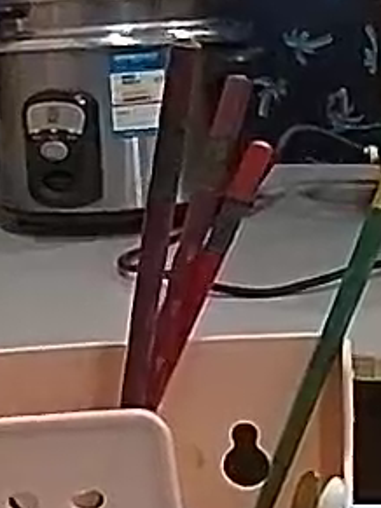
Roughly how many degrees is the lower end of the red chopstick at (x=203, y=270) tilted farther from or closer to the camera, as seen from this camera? 4° closer to the camera.
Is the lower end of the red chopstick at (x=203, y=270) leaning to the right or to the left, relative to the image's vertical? To the left.
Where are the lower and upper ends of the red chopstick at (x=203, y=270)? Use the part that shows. (x=145, y=403) and (x=263, y=139)
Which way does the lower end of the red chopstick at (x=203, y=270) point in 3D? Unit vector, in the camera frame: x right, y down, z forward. [-0.39, 0.92, -0.09]
